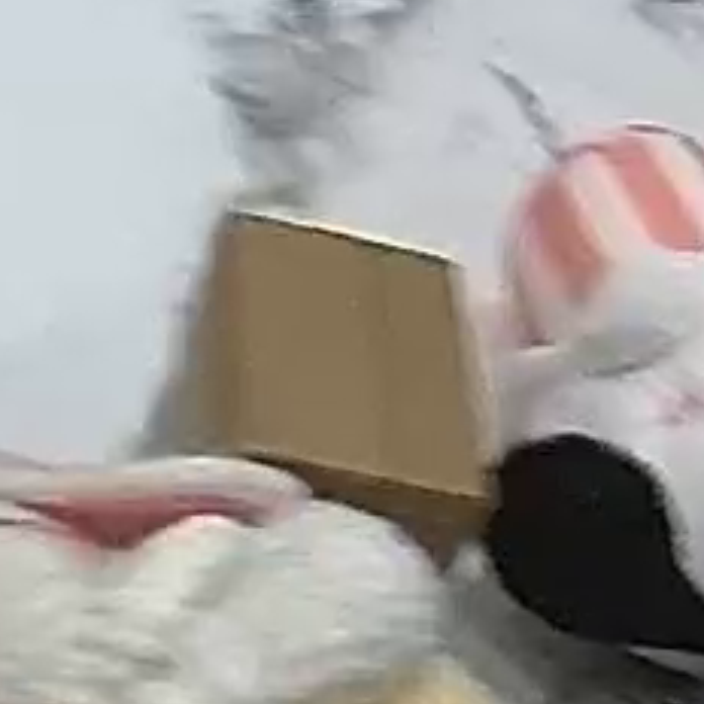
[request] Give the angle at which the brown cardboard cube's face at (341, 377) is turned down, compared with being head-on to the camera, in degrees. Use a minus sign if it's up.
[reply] -48
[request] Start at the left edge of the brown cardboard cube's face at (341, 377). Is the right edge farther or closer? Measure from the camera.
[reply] farther
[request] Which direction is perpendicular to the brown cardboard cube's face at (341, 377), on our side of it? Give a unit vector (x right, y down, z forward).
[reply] [0.32, -0.71, -0.63]
